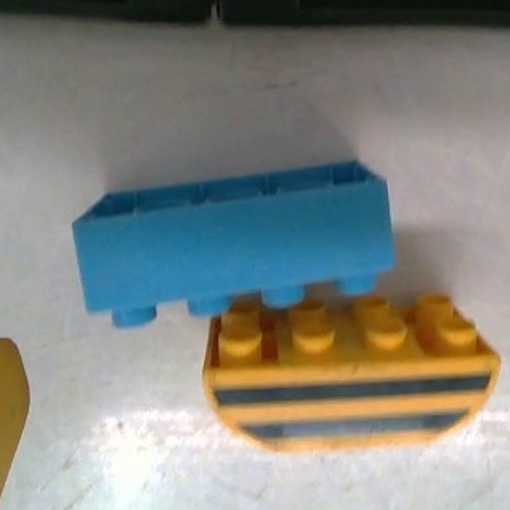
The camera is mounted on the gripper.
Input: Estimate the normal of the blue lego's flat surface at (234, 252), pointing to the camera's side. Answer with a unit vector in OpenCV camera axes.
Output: (0.02, 0.28, -0.96)
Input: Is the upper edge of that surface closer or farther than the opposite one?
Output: Closer
